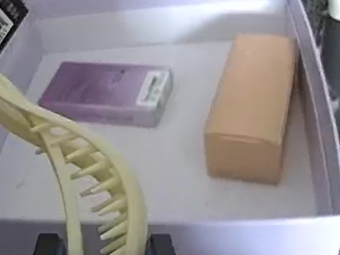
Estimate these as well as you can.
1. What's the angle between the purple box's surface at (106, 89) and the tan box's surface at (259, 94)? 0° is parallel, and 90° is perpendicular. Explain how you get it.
Normal (right, down, forward): [-0.12, -0.70, -0.70]
Other normal: [-0.12, -0.71, -0.69]
Result: 1°.
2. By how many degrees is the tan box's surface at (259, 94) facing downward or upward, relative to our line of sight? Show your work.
Normal (right, down, forward): [-0.12, -0.71, -0.69]
Result: Up by 49°.
